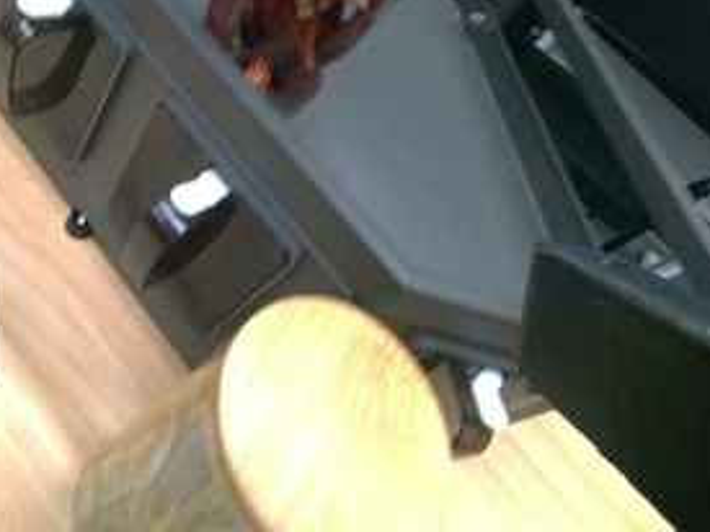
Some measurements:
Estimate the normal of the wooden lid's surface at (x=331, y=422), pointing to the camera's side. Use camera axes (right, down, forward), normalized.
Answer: (0.58, -0.48, -0.66)
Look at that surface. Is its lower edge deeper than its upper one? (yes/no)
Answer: No.
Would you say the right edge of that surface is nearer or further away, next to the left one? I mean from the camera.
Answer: Further away.
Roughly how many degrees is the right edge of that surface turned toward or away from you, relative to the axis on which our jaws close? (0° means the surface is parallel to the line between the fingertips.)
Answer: 22° away.
